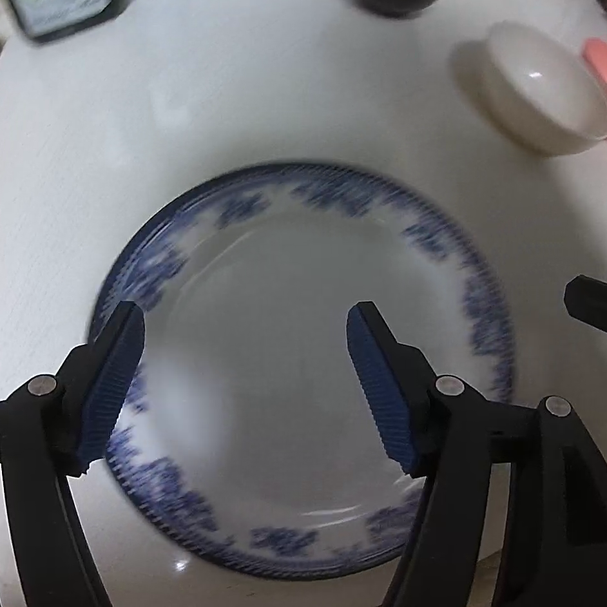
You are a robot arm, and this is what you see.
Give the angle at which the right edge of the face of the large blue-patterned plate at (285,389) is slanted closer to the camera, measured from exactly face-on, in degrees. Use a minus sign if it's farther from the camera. -5
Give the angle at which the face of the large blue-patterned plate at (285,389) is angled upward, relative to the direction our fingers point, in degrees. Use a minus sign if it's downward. 45
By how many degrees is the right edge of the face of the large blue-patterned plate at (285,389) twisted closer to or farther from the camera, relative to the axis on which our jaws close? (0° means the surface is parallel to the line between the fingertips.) closer by 2 degrees
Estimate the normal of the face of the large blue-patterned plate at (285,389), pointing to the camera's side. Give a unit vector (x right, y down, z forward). x=0.12, y=-0.26, z=-0.96
